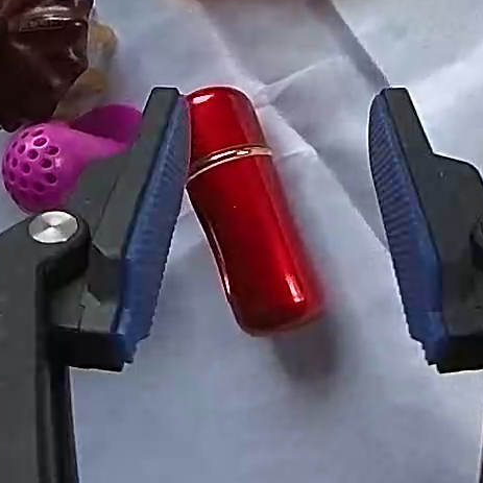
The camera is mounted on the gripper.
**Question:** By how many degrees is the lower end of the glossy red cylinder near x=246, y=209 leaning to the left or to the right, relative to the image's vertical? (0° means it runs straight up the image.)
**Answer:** To the right by 17 deg

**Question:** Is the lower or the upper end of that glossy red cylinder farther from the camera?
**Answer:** The upper end

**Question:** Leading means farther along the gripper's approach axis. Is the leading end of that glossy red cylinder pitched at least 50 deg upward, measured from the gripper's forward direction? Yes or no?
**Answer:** No

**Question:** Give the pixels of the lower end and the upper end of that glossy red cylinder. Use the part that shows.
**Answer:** x=285, y=330 and x=210, y=86

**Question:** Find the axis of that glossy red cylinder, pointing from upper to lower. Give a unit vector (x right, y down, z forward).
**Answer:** [0.27, 0.95, -0.14]

